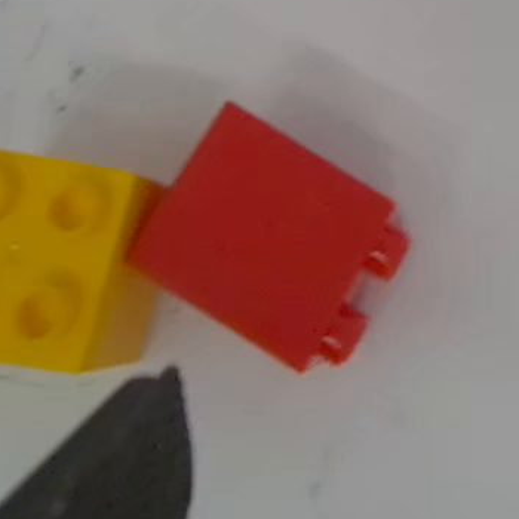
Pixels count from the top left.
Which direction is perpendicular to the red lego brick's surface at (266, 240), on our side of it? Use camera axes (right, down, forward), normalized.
x=-0.16, y=-0.05, z=-0.99
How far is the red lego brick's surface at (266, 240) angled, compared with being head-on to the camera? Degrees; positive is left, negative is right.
9
